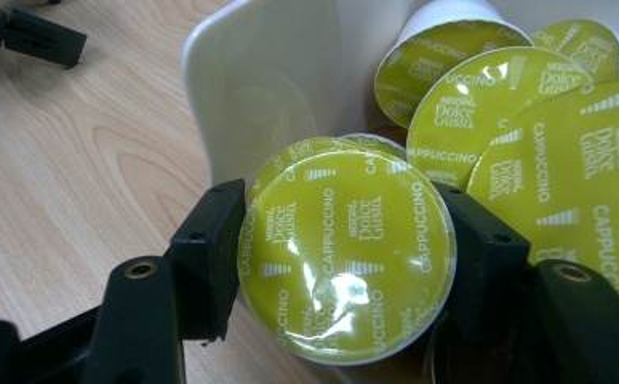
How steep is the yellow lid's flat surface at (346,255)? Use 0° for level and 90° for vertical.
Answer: 19 deg.
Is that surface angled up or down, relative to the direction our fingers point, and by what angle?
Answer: Up by 33 deg.
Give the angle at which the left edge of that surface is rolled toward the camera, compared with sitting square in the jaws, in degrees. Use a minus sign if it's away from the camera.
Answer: -11
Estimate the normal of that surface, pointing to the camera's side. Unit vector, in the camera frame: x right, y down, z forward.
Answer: [-0.15, -0.25, -0.96]
